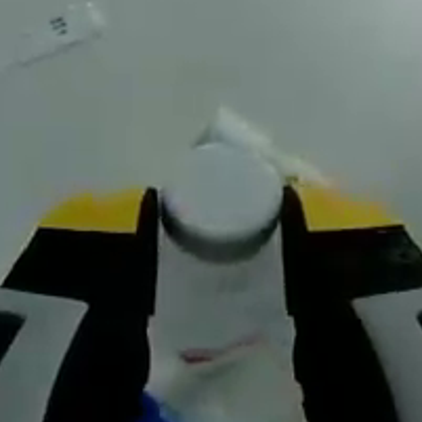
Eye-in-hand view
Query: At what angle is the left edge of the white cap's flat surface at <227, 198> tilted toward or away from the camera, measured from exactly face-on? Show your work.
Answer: Normal (right, down, forward): x=0.00, y=-0.57, z=-0.82
Result: 2° toward
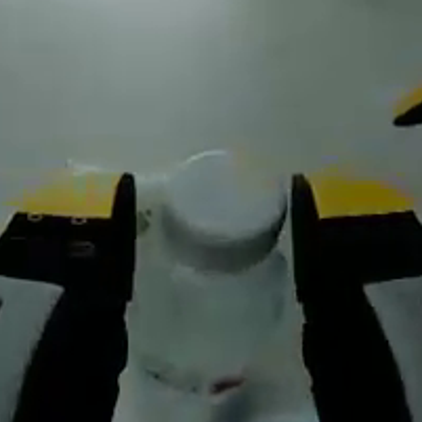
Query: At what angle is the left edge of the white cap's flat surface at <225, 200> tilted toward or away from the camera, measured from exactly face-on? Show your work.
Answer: Normal (right, down, forward): x=-0.02, y=-0.67, z=-0.74
Result: 0°
